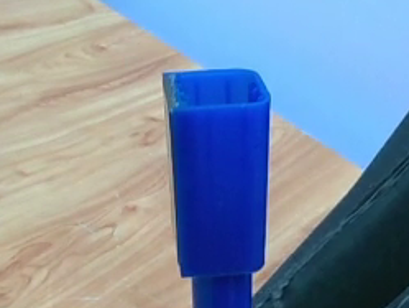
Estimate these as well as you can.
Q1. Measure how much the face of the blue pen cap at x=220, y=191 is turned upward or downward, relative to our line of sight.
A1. Down by 26°.

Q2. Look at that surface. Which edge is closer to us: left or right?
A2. Left.

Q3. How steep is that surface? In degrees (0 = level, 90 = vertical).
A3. 80°.

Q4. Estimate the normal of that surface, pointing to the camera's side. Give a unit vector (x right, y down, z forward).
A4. x=0.13, y=0.38, z=-0.92

